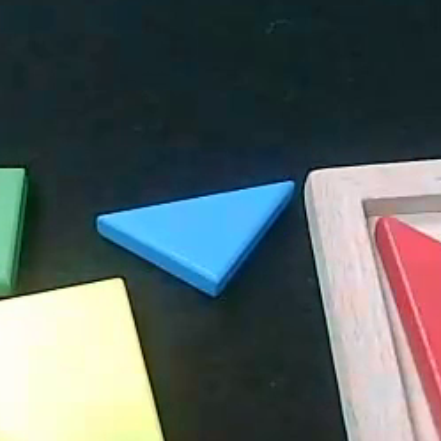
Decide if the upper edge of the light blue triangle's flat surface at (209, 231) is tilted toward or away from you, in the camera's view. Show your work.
Normal (right, down, forward): [0.06, -0.61, -0.79]
Result: away from me
